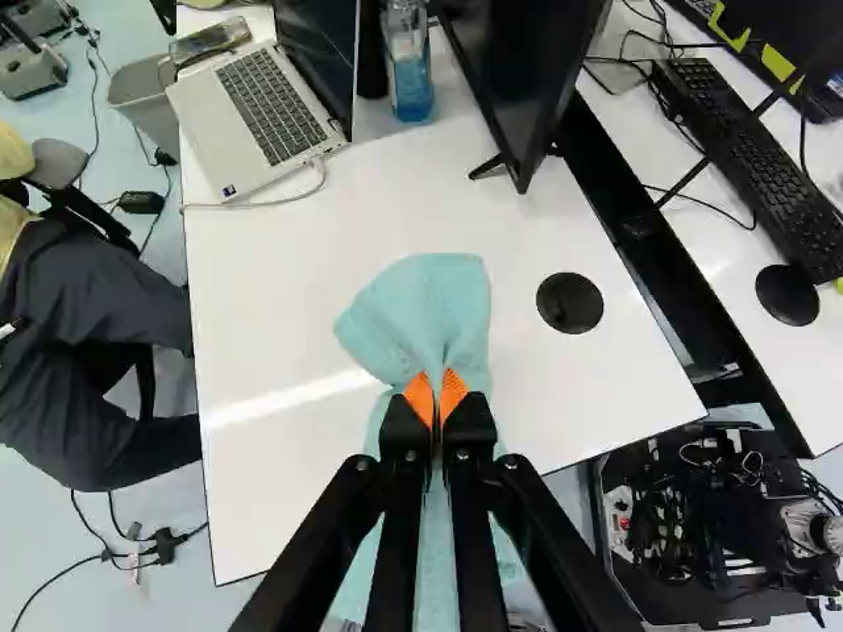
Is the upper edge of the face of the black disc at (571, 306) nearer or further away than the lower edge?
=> Further away.
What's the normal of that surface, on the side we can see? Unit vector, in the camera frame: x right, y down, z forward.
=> (-0.07, -0.35, -0.93)
